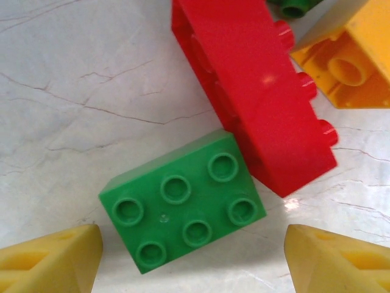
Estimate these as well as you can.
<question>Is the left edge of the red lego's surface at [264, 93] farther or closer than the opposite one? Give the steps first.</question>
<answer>Normal (right, down, forward): [0.08, 0.16, -0.98]
Result: Closer</answer>
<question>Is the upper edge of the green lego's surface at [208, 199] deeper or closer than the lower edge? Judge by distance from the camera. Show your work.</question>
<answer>Normal (right, down, forward): [0.10, 0.13, -0.99]
Result: Closer</answer>
